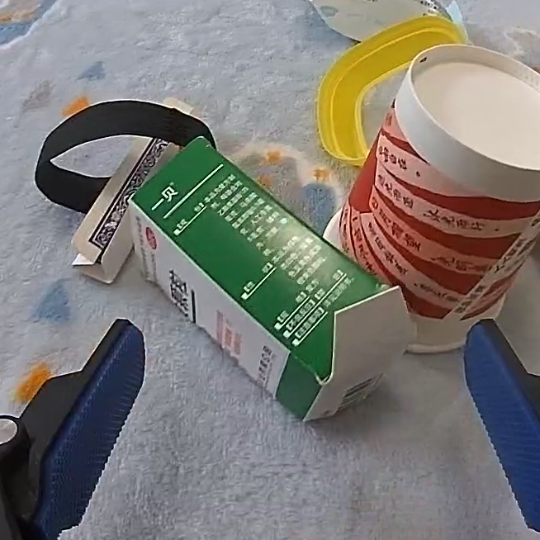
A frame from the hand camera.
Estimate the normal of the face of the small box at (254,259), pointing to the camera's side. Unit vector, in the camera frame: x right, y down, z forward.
[-0.14, -0.33, -0.93]

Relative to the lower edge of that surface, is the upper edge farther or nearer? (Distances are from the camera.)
Farther.

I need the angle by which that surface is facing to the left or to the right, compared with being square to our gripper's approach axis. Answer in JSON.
{"direction": "left", "degrees": 7}

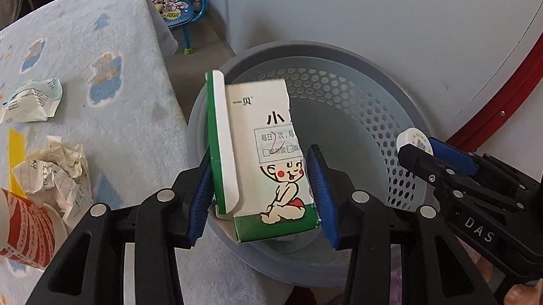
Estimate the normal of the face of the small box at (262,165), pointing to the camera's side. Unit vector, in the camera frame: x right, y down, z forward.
[0.11, -0.38, -0.92]

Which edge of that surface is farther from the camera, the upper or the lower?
Upper.

